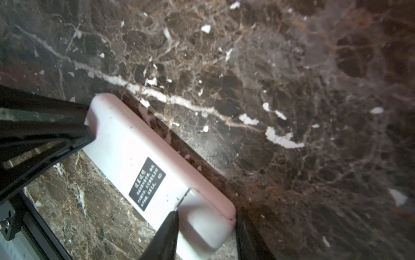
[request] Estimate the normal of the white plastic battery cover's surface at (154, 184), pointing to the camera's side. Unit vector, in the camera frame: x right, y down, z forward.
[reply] [-0.31, 0.07, -0.95]
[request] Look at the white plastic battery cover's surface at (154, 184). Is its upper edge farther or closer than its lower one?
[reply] Closer
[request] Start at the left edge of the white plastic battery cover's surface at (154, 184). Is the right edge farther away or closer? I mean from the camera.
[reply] Closer
